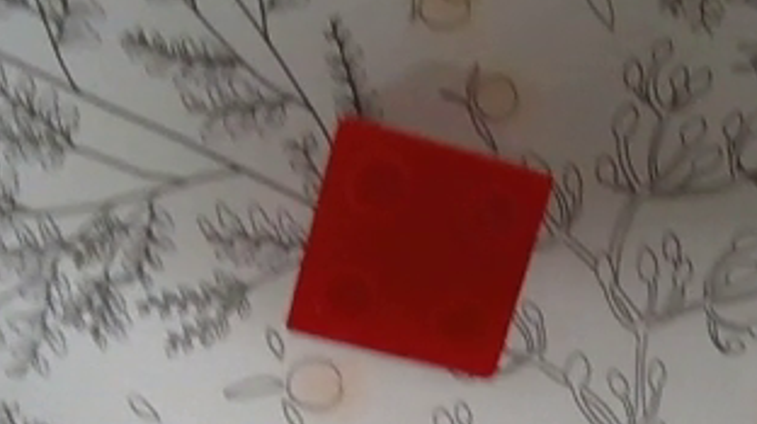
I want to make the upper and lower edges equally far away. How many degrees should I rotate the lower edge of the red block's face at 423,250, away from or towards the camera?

Turn it towards the camera by 8°.

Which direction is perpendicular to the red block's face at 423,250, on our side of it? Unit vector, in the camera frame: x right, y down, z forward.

x=-0.05, y=0.10, z=-0.99

